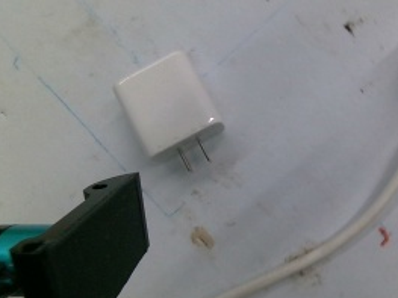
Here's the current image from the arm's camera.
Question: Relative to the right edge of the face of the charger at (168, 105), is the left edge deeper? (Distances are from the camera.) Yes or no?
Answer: yes

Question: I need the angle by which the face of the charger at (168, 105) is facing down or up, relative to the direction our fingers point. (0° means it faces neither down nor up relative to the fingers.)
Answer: 23 deg up

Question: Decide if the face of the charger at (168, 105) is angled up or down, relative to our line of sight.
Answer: up

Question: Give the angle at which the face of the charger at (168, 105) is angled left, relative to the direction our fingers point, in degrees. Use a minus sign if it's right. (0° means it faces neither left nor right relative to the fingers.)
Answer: 0

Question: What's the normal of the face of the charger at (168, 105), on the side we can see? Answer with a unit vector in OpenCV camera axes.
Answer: x=-0.21, y=-0.19, z=-0.96

